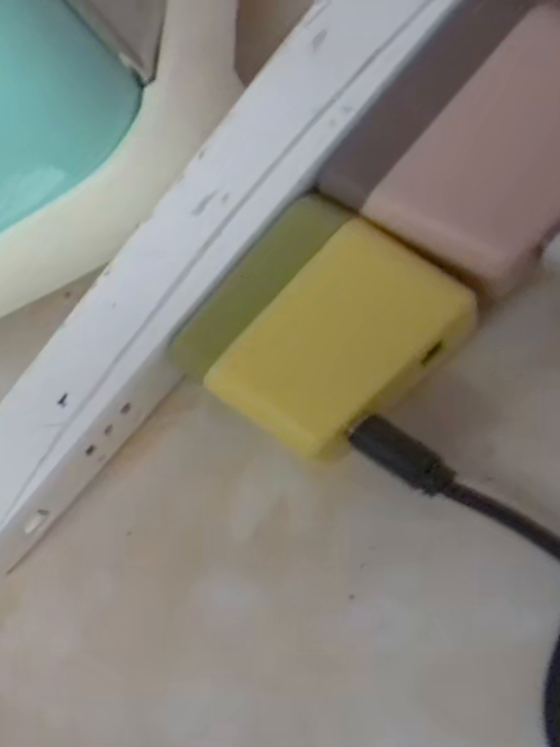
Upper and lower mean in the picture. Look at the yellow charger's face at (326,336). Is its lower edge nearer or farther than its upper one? Nearer
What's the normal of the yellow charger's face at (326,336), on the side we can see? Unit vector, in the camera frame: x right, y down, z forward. x=-0.16, y=-0.21, z=-0.97
